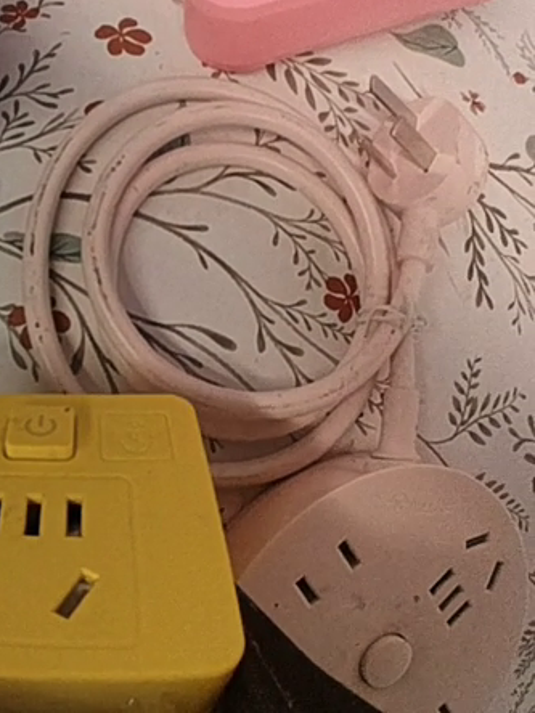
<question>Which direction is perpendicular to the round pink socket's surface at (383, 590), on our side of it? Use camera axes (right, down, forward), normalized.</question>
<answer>[0.32, -0.10, -0.94]</answer>
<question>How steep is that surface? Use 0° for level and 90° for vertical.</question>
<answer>1°</answer>
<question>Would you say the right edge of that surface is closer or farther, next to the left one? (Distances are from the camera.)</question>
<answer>farther</answer>
